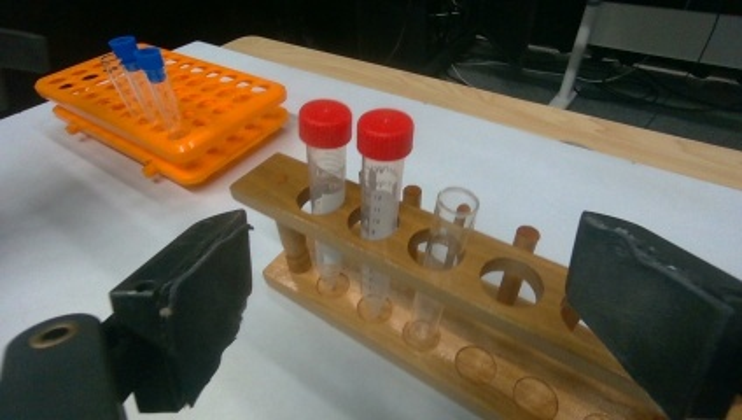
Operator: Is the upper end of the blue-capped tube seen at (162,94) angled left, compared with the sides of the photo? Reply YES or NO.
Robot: YES
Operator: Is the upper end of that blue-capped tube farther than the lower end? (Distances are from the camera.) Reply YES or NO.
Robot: NO
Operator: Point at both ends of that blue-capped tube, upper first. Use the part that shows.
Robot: (146,47) and (177,137)
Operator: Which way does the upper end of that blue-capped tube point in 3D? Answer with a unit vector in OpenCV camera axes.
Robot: [0.06, -0.71, -0.71]
